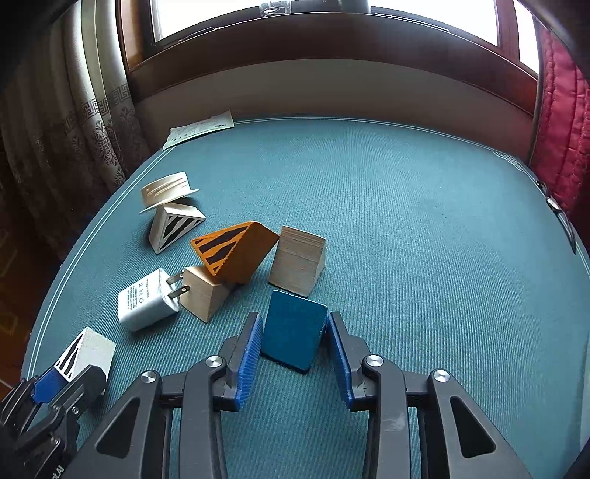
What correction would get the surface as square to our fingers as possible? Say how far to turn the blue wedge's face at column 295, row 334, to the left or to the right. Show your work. Normal (right, down, forward): (-0.32, -0.07, -0.95)
Fingers: (0.00, -0.17, 0.99)
Result: turn it 19° right
